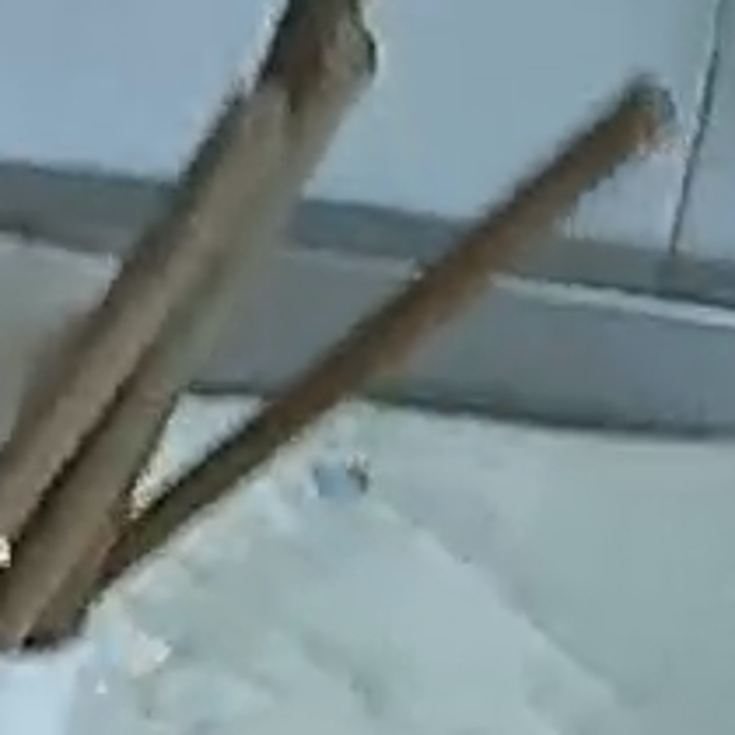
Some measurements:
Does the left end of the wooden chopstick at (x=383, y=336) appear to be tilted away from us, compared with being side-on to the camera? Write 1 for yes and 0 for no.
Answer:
1
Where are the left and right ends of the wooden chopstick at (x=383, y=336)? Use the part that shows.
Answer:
(x=96, y=577) and (x=665, y=92)
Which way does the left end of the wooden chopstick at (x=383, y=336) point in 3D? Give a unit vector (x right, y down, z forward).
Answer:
x=-0.63, y=0.52, z=0.58
